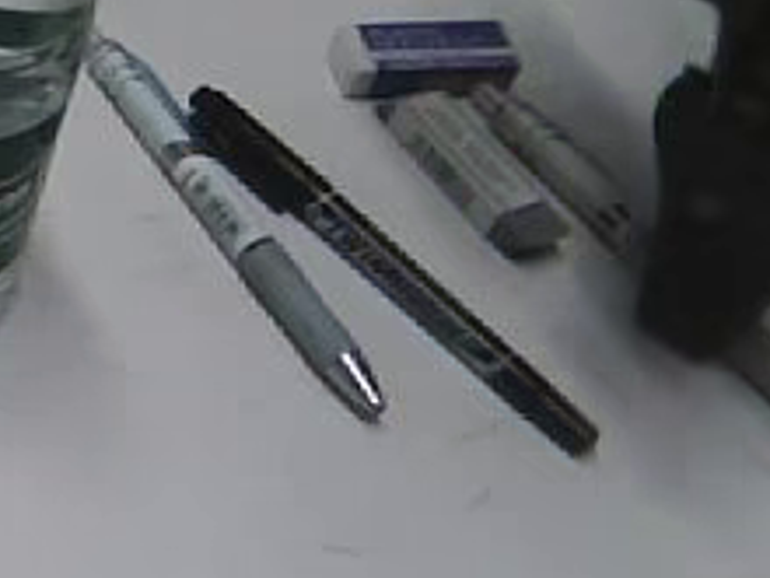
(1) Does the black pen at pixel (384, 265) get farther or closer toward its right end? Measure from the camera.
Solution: closer
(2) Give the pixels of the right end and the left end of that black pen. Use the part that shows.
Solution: (592, 447) and (191, 96)
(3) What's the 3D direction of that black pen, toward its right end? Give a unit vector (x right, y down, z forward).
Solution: (0.70, 0.68, -0.23)
